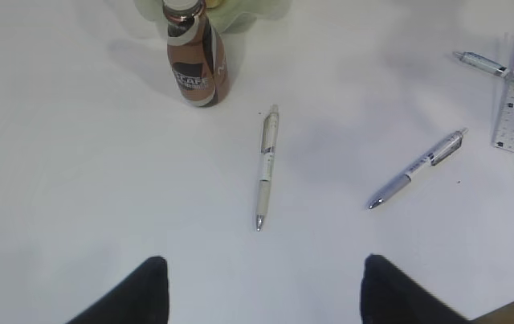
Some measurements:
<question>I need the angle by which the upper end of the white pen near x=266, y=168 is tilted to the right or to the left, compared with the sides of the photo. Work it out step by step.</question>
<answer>Ends: upper x=273, y=104; lower x=260, y=231
Result: right by 6°</answer>
